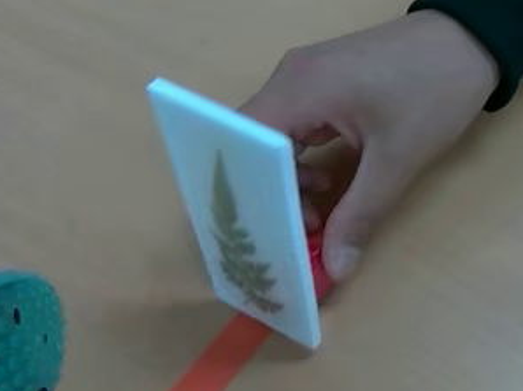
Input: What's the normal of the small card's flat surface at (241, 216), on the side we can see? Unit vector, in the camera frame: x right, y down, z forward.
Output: x=-0.61, y=0.60, z=-0.52
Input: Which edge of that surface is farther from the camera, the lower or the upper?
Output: Lower
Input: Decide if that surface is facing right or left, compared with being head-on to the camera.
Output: Left
